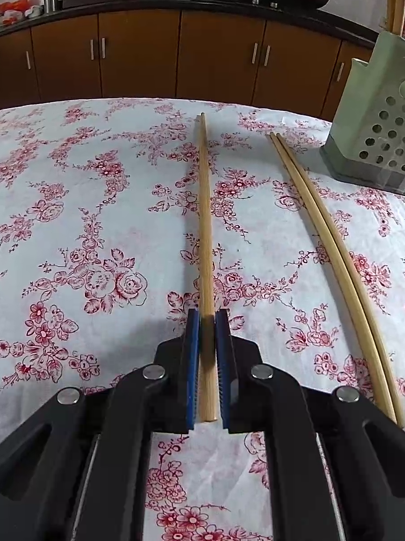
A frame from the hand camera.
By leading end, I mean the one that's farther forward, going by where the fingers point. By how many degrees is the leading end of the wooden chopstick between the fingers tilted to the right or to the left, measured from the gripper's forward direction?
1° to the left

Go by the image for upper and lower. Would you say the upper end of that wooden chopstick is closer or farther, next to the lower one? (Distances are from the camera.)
Farther

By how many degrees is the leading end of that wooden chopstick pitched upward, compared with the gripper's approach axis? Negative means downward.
36

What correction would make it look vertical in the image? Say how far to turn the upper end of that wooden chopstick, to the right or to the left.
Turn it 1° to the right

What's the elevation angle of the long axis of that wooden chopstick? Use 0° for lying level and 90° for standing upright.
0°

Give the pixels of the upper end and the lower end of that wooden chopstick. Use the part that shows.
[202, 113] and [209, 421]

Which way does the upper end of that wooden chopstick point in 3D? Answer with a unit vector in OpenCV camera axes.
[-0.01, -0.83, 0.56]

